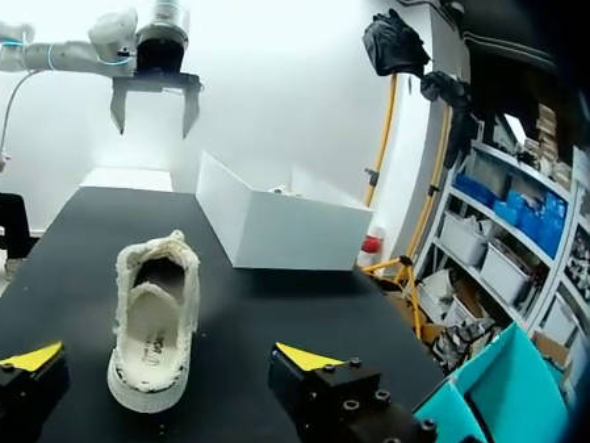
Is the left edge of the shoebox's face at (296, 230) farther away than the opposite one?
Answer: Nope.
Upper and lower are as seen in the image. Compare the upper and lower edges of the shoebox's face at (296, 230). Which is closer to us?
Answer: The upper edge.
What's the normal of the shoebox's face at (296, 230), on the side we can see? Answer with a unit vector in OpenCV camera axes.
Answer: (0.46, 0.42, -0.78)
